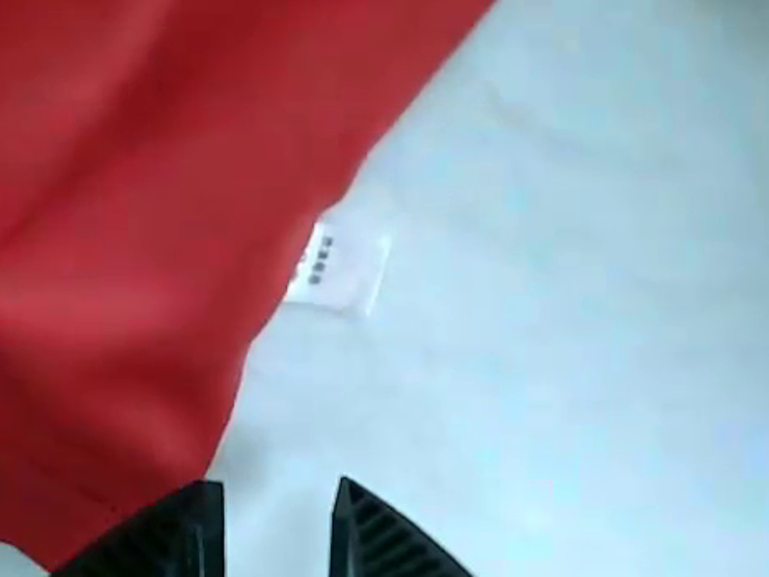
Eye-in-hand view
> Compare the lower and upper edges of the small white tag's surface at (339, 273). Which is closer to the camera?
upper
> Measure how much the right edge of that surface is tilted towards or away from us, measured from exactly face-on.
away by 8°
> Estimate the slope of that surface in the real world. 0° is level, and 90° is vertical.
0°
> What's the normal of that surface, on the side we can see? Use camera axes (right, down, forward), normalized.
[0.18, 0.30, -0.94]
